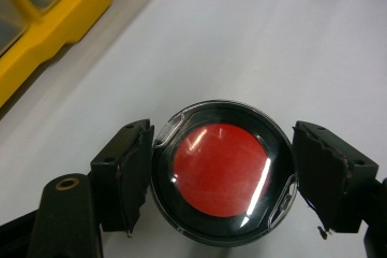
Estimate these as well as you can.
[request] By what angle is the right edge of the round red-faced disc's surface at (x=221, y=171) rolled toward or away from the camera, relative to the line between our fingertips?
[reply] away by 2 deg
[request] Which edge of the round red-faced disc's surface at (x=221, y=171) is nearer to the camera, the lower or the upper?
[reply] lower
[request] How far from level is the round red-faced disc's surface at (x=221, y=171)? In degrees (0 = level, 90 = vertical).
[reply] 4 deg
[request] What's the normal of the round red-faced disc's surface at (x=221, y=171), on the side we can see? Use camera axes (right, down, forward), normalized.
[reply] (0.01, -0.44, -0.90)
